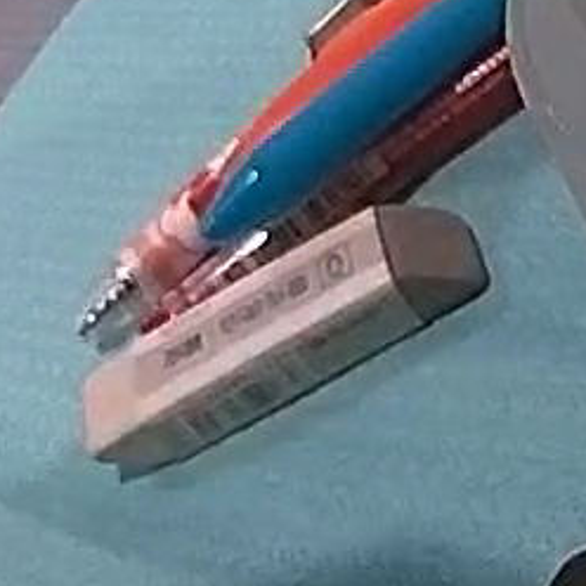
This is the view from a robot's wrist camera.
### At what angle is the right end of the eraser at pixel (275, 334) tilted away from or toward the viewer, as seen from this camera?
16 degrees toward

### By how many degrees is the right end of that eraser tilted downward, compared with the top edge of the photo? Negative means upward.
-30

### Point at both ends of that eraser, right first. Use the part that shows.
(468, 227) and (86, 443)

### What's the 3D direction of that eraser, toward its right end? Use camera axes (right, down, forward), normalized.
(0.85, -0.46, -0.24)

